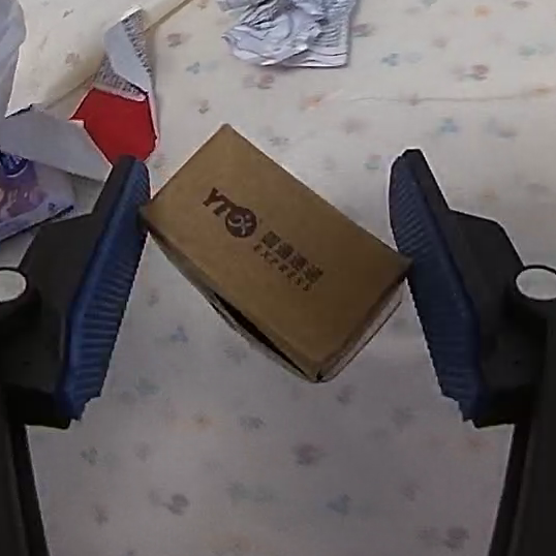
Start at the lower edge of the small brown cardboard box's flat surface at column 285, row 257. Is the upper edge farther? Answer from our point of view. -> Yes
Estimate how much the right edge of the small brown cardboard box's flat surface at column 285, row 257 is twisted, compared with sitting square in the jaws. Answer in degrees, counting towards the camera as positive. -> 3
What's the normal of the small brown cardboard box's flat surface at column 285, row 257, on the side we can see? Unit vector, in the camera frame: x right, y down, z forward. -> (-0.03, -0.42, -0.91)
